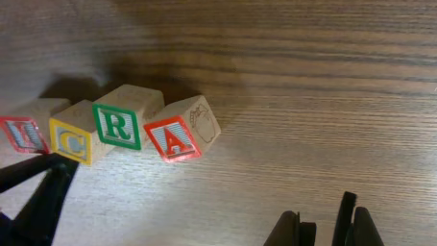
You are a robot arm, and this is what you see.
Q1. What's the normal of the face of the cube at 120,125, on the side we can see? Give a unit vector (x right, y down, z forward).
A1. (-0.38, 0.47, -0.80)

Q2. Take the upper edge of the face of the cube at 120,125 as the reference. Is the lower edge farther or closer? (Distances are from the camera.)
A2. Farther.

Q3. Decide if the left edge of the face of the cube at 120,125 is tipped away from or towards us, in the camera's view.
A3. Away from us.

